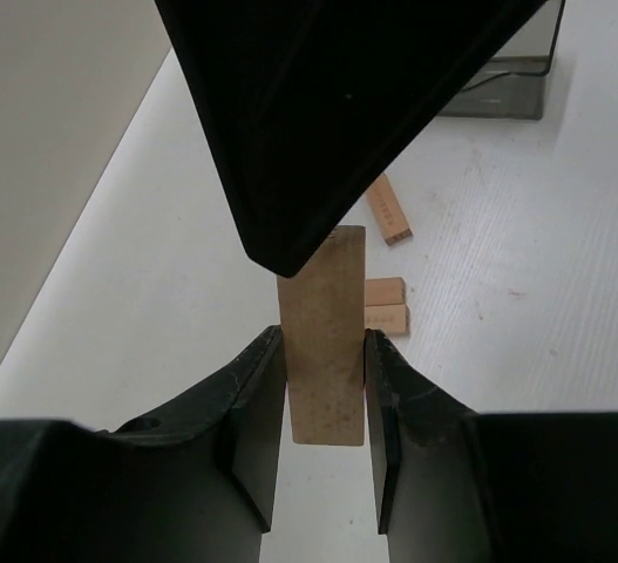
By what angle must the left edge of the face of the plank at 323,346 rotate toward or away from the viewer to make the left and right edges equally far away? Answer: turn it 2 degrees toward the viewer
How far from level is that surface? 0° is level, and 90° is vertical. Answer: 47 degrees
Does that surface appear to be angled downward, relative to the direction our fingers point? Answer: no
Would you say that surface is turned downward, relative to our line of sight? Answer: yes
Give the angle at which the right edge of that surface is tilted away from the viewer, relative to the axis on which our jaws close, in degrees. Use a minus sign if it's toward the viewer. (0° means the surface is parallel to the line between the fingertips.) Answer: 0
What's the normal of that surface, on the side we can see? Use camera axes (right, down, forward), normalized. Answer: [-0.06, 0.41, -0.91]
